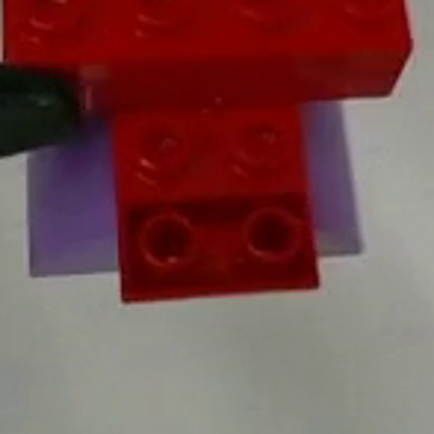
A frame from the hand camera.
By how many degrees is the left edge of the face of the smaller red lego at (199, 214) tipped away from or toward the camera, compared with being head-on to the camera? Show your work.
Normal (right, down, forward): [0.10, -0.20, -0.98]
Result: Toward the camera by 5 deg.
